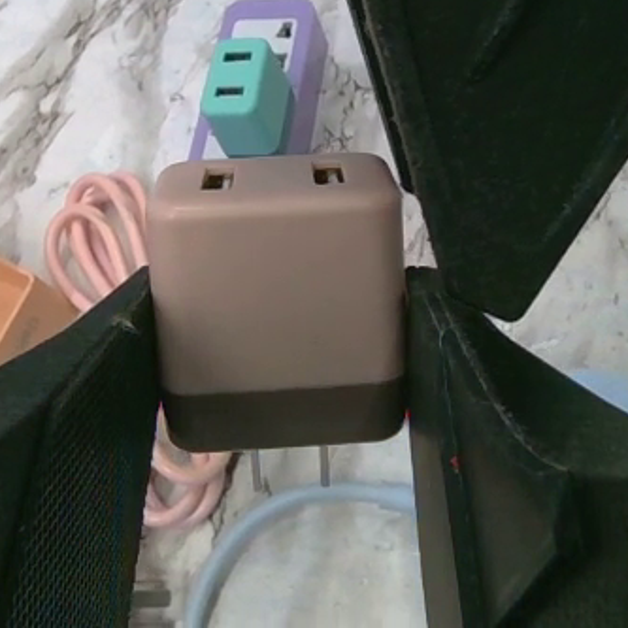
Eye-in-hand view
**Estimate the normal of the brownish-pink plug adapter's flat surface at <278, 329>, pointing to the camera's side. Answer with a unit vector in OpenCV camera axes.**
[0.01, 0.40, -0.92]

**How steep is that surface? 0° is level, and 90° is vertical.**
45 deg

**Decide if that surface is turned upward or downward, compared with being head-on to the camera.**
downward

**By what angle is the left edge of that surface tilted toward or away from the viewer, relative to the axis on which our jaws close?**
toward the viewer by 1 deg

